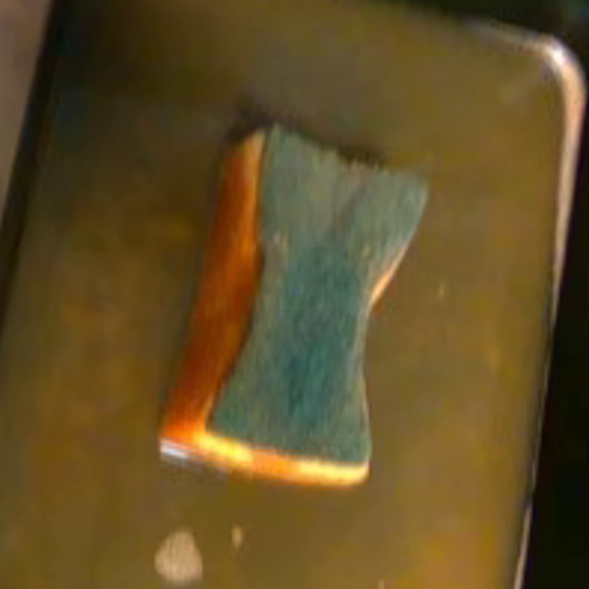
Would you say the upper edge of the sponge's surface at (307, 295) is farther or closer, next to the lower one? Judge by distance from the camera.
Farther

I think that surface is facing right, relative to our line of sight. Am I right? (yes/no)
Yes

